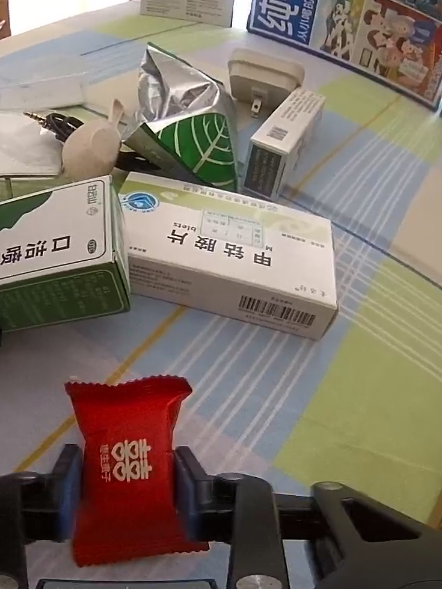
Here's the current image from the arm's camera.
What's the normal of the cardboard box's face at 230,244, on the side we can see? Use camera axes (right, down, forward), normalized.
x=0.20, y=-0.67, z=-0.72
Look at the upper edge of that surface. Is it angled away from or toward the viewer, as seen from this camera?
Away from the viewer.
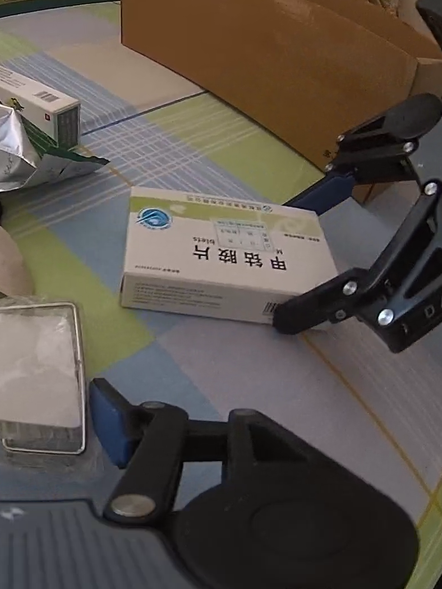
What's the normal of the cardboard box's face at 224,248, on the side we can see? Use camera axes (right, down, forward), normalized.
x=0.26, y=-0.62, z=-0.74
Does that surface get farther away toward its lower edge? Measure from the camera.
No.
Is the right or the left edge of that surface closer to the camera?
The left edge.
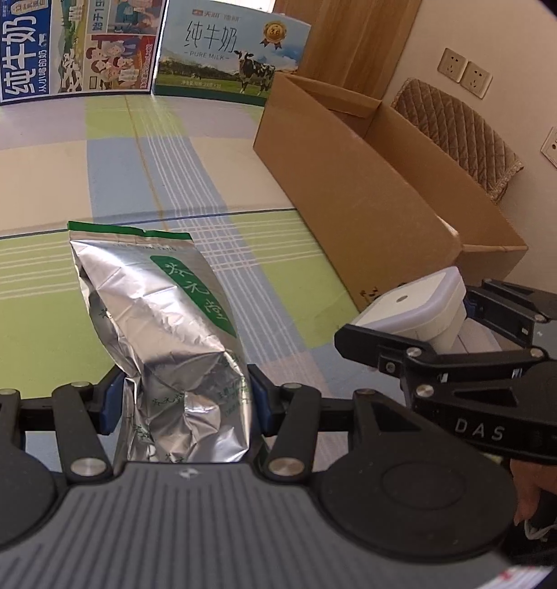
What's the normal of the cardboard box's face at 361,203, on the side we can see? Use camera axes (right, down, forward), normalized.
x=-0.86, y=0.12, z=-0.50
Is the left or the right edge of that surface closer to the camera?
The right edge.
